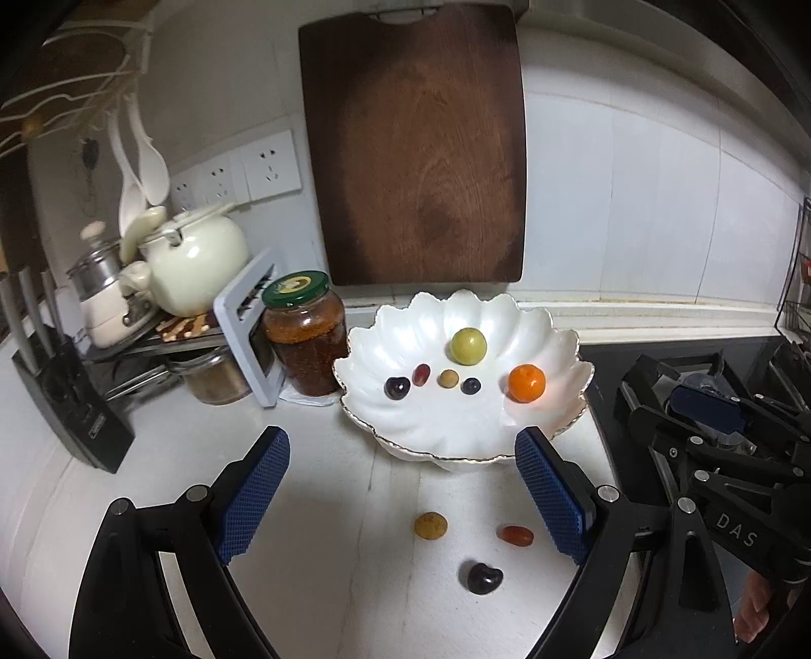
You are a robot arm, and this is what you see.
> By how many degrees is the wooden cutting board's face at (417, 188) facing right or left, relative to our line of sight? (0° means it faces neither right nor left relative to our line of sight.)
4 deg left
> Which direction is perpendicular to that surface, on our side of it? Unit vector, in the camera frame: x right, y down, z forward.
[-0.10, 0.54, -0.84]
